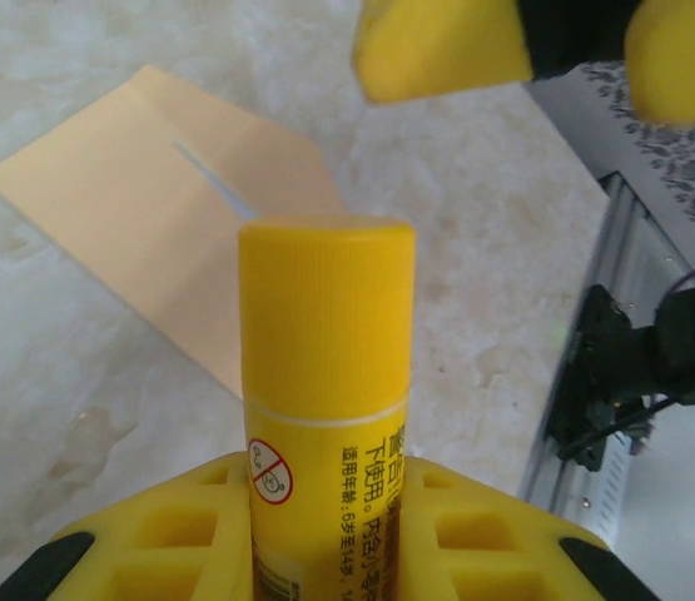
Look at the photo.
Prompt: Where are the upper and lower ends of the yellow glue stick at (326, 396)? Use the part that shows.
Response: (324, 216) and (328, 600)

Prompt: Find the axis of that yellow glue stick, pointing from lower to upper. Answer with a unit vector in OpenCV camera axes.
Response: [0.00, -0.97, -0.24]

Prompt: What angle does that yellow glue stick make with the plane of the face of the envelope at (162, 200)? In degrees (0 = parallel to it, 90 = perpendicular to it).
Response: 27°.

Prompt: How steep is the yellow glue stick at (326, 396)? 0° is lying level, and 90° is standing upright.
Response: 27°.

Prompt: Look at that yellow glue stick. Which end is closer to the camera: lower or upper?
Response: The upper end.

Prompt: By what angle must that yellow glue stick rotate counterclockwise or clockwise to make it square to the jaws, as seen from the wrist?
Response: Turn it clockwise by 1°.

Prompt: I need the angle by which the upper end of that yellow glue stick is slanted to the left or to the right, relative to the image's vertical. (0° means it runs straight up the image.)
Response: To the left by 1°.

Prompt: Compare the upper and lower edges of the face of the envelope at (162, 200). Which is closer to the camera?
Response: The lower edge.

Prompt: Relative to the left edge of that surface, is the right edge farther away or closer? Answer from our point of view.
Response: Farther away.

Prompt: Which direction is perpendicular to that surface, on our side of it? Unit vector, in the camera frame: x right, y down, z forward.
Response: [0.56, -0.28, -0.78]

